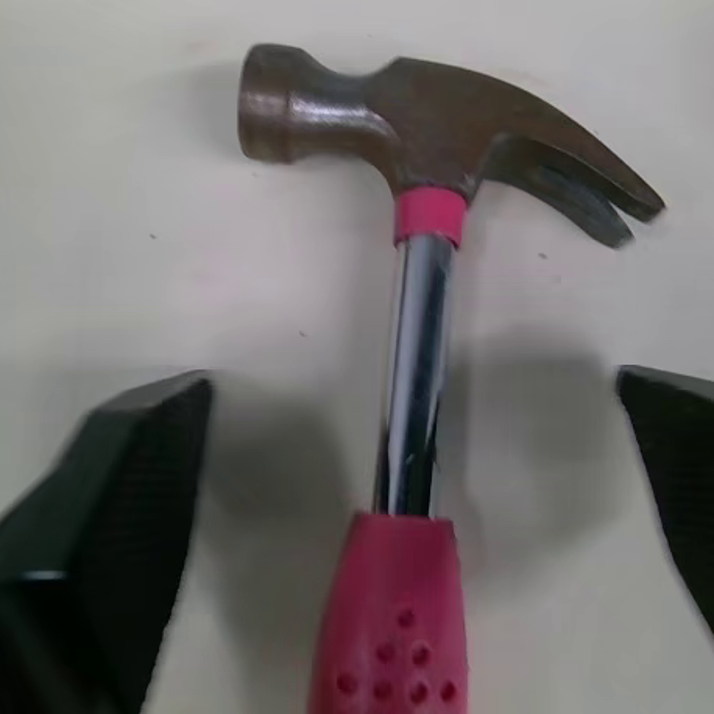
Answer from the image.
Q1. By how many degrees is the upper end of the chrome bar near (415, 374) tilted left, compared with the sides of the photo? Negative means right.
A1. -5

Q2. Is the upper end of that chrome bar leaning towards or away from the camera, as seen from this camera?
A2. away from the camera

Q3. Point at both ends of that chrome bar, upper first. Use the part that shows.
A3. (428, 236) and (402, 515)

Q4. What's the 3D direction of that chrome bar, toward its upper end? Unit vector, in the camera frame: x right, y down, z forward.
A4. x=0.11, y=-0.97, z=0.21

